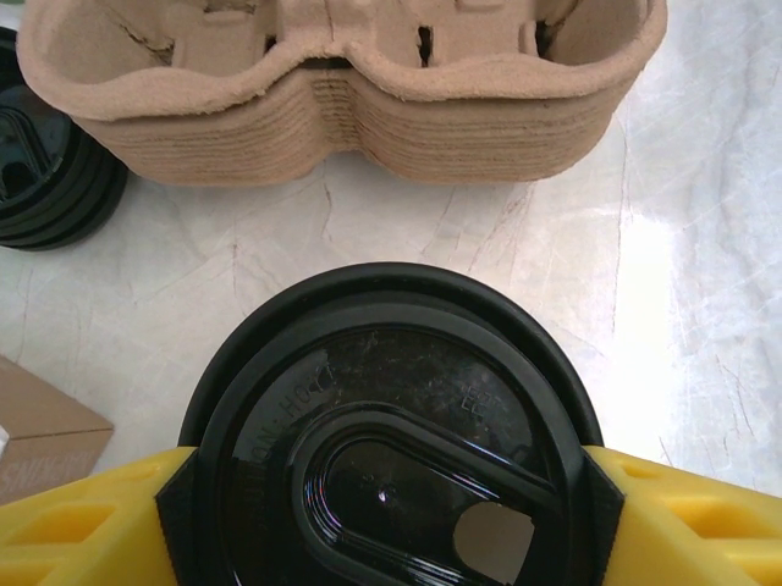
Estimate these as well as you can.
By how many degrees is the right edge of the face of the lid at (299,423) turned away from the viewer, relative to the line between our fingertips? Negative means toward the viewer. -1
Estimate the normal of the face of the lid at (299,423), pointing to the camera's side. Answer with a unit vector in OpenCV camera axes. (-0.01, -0.15, -0.99)
